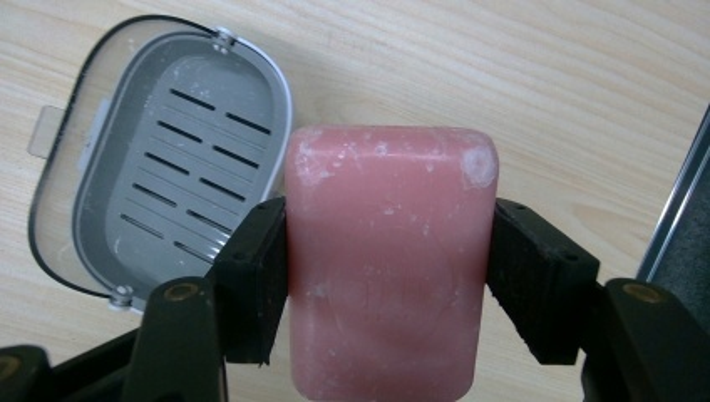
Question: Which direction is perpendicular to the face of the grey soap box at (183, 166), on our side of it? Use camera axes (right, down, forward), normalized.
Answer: [-0.19, 0.00, -0.98]

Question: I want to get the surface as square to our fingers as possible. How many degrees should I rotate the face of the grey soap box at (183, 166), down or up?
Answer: Turn it down by 18 deg.

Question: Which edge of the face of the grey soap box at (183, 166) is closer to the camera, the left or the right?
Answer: The right edge.

